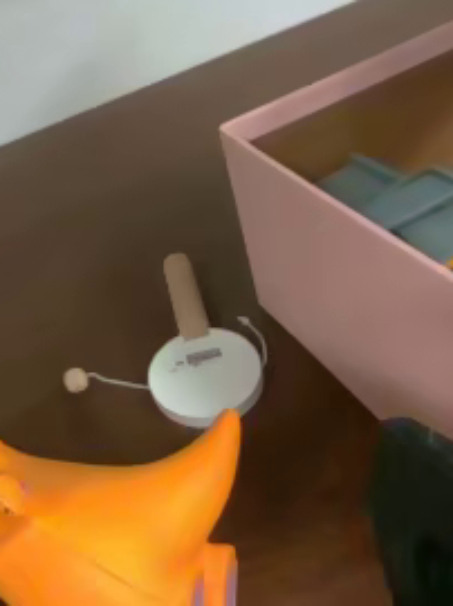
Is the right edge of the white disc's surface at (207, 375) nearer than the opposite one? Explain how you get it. Normal (right, down, forward): (-0.22, -0.71, -0.67)
Result: yep
